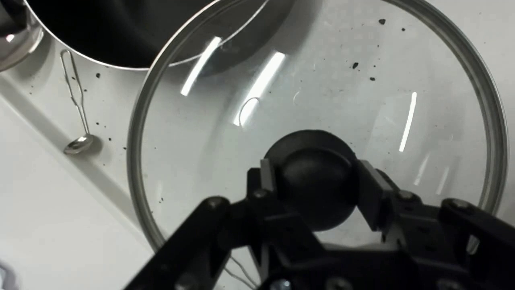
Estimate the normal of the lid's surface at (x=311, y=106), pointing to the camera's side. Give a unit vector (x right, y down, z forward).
(-0.19, 0.10, -0.98)

